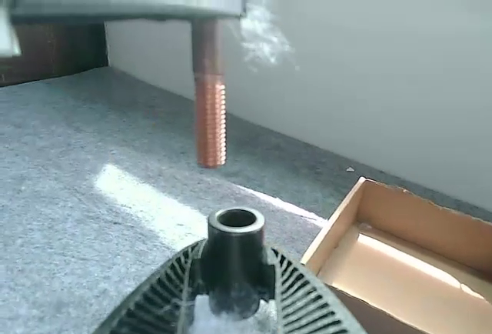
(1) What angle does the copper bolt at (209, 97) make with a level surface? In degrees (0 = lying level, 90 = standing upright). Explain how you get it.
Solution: Ends: upper (205, 19); lower (212, 167)
Axis, lower to upper (right, down, forward): [-0.02, -0.98, -0.20]
Up: [0.09, -0.87, -0.49]
Result: 71 deg
